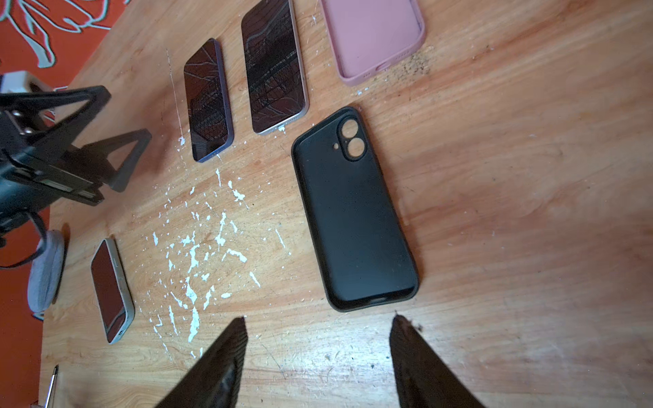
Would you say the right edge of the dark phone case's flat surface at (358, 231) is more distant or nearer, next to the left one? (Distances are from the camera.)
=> nearer
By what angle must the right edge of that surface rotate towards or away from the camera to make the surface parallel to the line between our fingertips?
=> turn it away from the camera by 30 degrees
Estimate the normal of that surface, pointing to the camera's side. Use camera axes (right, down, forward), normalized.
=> x=-0.46, y=-0.06, z=-0.89
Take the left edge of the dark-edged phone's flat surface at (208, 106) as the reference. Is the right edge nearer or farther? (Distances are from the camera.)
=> nearer
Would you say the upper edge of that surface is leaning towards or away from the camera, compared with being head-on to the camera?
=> away
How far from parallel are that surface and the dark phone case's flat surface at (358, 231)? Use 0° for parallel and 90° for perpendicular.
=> 0 degrees
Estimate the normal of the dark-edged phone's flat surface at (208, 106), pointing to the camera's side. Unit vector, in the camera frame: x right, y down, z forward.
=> x=-0.46, y=-0.07, z=-0.89
